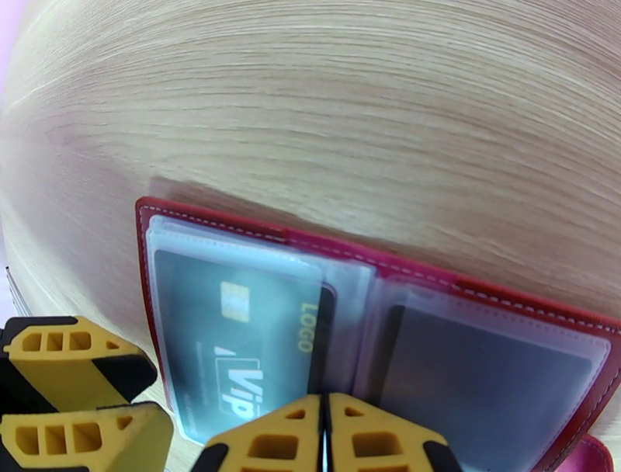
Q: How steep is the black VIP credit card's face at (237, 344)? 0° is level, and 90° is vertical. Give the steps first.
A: Normal (right, down, forward): [-0.34, 0.21, -0.92]
Up: [-0.43, 0.23, -0.87]
Result: 6 degrees
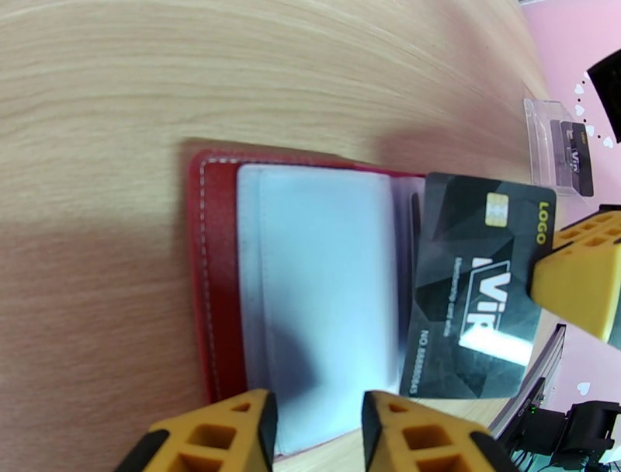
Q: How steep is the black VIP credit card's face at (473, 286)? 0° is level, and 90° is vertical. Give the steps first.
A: Normal (right, down, forward): [-0.29, 0.09, -0.95]
Up: [0.58, 0.01, -0.81]
Result: 53 degrees
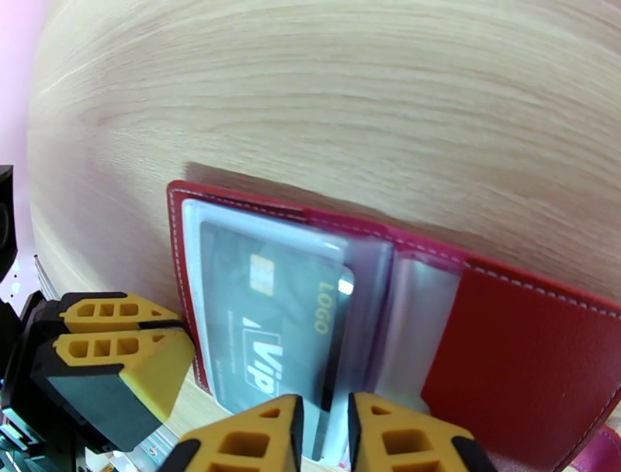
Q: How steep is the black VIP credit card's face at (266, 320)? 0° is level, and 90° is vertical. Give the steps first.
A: Normal (right, down, forward): [-0.53, 0.24, -0.81]
Up: [-0.52, 0.25, -0.82]
Result: 1 degree
